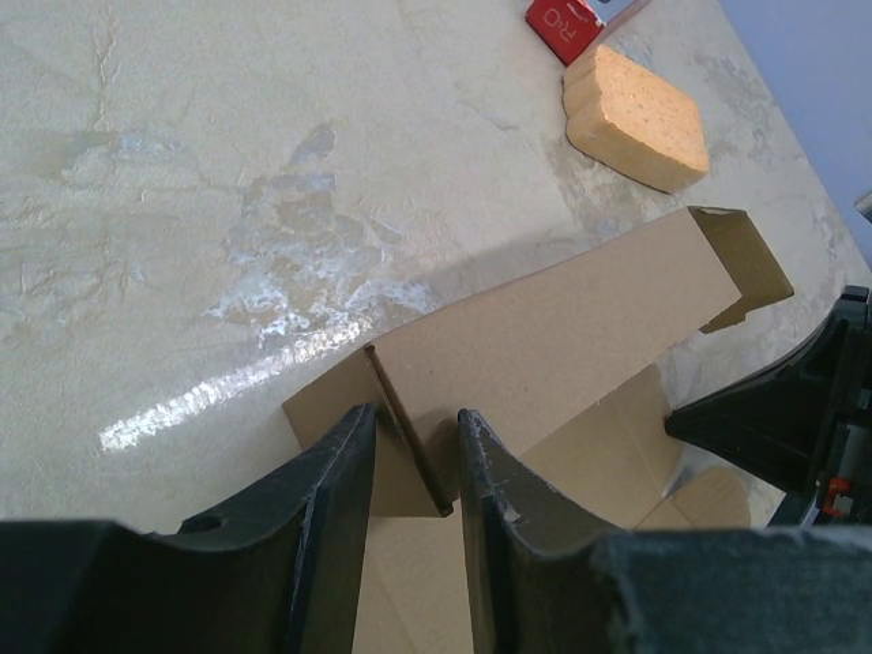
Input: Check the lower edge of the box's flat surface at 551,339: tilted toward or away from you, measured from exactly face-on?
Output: toward
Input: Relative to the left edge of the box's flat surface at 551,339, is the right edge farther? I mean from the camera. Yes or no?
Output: yes
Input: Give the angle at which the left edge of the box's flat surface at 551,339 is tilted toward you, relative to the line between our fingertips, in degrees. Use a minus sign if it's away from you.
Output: 26
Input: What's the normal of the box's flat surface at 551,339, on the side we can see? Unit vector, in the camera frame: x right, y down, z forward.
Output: (0.43, -0.35, -0.83)
